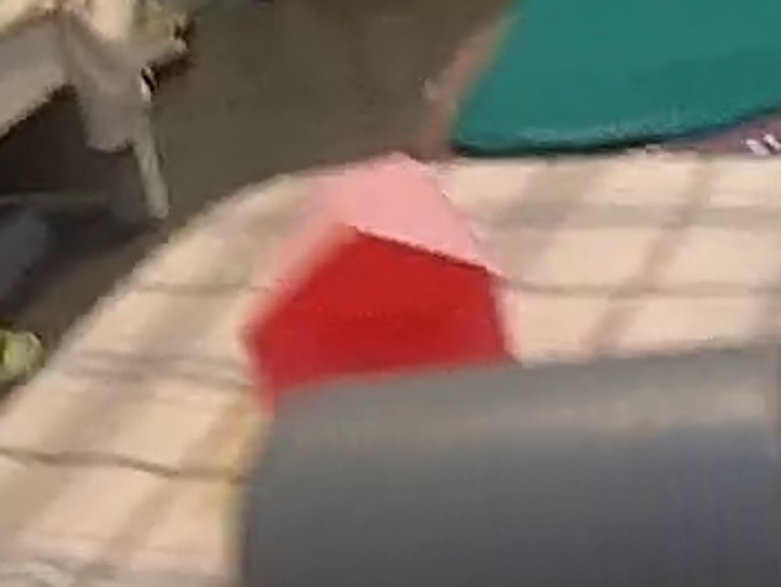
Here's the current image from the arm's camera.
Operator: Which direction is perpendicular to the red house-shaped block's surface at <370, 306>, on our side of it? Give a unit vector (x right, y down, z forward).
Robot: x=-0.03, y=0.28, z=-0.96
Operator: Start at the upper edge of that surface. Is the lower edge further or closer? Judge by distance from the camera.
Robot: Further.
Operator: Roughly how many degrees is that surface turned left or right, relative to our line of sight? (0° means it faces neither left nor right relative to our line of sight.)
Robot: Left by 3 degrees.
